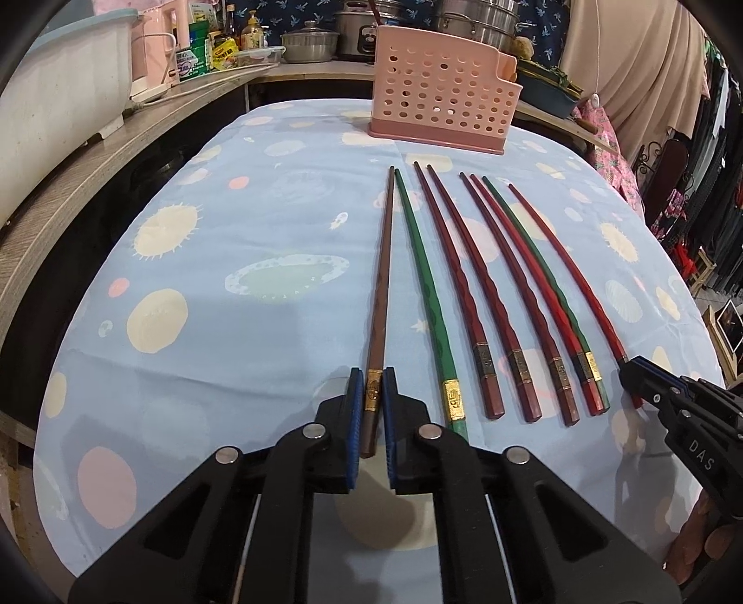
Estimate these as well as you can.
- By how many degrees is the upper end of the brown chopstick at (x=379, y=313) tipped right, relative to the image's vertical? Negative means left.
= 5
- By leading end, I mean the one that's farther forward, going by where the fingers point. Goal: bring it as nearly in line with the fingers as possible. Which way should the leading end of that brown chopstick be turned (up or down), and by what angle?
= turn it down by 37 degrees
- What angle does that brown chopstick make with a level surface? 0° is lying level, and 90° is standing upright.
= 0 degrees
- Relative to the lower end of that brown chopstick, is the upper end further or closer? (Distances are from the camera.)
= further
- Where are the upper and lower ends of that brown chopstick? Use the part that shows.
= (x=391, y=167) and (x=366, y=458)
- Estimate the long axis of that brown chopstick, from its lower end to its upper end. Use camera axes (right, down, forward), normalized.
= x=0.09, y=-0.80, z=0.60
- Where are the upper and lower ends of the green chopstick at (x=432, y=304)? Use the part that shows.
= (x=395, y=169) and (x=458, y=441)
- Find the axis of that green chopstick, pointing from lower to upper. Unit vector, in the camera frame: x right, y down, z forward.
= x=-0.07, y=-0.80, z=0.60
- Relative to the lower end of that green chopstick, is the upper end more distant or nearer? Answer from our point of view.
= more distant
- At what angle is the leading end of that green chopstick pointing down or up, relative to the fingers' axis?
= up by 38 degrees
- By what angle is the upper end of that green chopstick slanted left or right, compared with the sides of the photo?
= left by 13 degrees
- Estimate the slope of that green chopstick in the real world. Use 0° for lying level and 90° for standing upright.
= 0 degrees
